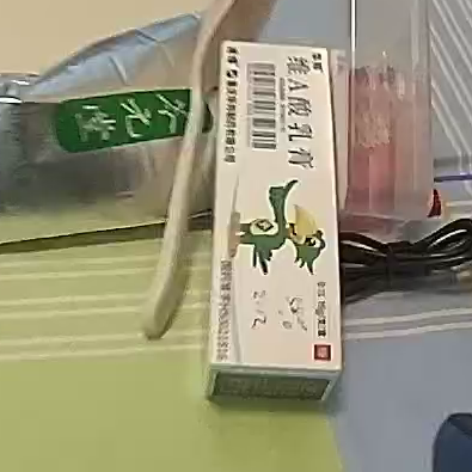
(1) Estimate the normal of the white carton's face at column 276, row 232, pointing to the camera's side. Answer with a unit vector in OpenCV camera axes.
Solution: x=0.06, y=-0.50, z=-0.86
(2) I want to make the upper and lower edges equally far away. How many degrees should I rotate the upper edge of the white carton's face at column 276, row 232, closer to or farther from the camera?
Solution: Turn it closer to the camera by 31°.
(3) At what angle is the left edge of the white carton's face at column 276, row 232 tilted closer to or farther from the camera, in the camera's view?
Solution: Closer to the camera by 7°.
